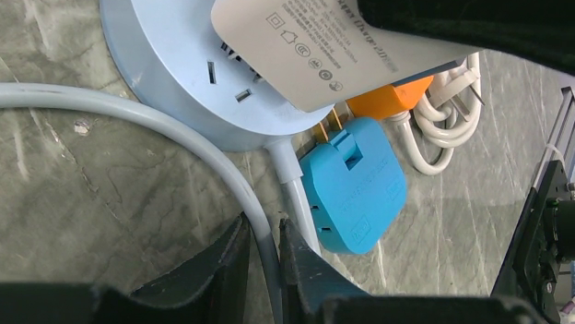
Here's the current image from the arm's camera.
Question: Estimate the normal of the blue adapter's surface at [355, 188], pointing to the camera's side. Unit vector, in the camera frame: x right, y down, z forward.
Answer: [0.61, -0.17, -0.77]

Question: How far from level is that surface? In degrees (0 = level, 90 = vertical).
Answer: 2°

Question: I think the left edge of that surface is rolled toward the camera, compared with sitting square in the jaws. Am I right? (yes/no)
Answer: yes

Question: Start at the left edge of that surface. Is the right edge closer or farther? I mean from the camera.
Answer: farther

